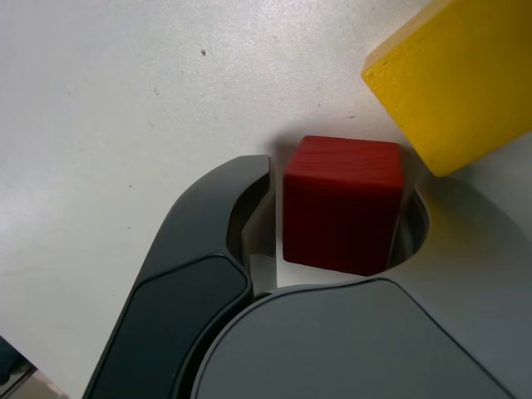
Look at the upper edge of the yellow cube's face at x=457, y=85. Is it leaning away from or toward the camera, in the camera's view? Toward
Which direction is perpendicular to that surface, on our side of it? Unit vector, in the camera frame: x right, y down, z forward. x=-0.34, y=0.50, z=-0.80
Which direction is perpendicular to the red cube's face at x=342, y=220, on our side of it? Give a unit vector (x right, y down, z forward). x=-0.31, y=0.40, z=-0.86
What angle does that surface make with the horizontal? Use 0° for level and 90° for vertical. 7 degrees
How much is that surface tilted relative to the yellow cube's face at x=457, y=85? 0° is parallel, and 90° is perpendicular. 7 degrees
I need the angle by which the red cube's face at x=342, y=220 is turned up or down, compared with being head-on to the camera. 27 degrees down
